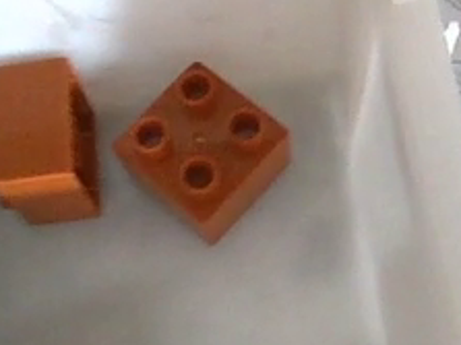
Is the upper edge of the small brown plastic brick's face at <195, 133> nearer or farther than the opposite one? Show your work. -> Normal (right, down, forward): [-0.05, -0.37, -0.93]
Result: farther
